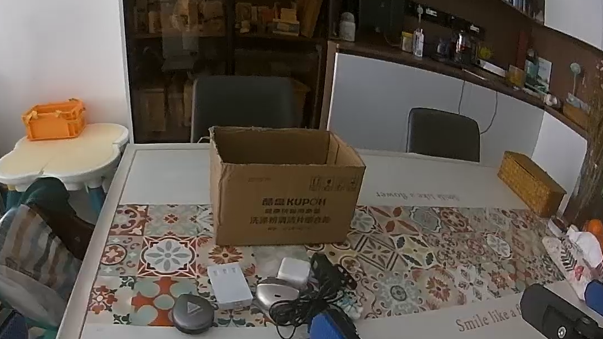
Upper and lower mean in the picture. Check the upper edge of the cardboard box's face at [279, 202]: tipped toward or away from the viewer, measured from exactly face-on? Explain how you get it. Normal (right, down, forward): x=0.27, y=0.48, z=-0.83
Result: Toward the viewer
